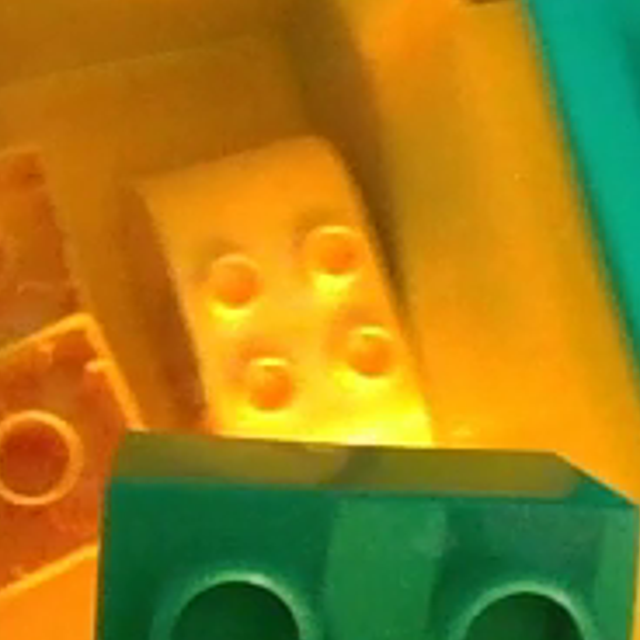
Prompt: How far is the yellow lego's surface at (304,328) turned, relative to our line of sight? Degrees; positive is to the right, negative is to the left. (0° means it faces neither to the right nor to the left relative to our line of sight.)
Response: 11

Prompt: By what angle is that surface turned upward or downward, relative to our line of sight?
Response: Upward by 11 degrees

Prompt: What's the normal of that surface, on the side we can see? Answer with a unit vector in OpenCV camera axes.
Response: (0.20, -0.19, -0.96)

